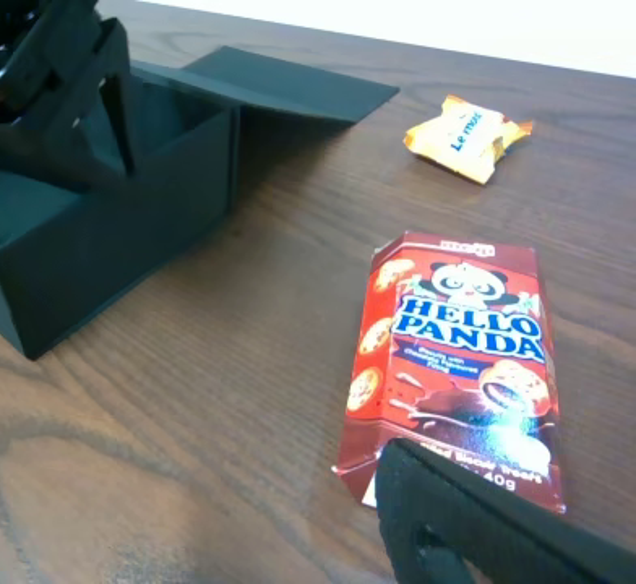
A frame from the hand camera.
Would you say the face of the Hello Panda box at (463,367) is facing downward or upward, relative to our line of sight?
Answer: up
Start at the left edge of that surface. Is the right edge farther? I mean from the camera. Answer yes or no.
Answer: yes
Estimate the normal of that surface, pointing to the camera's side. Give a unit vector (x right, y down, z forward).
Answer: x=0.10, y=-0.72, z=-0.69
